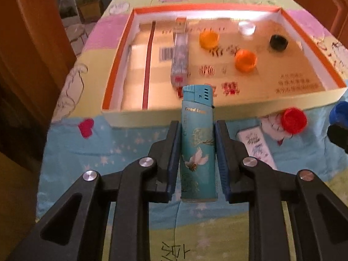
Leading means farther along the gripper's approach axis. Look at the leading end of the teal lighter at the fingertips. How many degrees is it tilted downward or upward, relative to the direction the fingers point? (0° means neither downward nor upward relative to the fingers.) Up by 43°
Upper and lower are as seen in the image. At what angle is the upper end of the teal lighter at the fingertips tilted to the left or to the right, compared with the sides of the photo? Right by 1°
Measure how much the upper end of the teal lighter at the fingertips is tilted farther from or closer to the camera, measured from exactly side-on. Farther by 13°
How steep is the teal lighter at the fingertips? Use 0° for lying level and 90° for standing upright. 11°
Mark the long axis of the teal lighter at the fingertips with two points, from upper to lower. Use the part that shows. (x=199, y=85) and (x=197, y=202)
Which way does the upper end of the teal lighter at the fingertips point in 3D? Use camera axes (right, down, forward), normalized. [0.07, -0.96, 0.27]
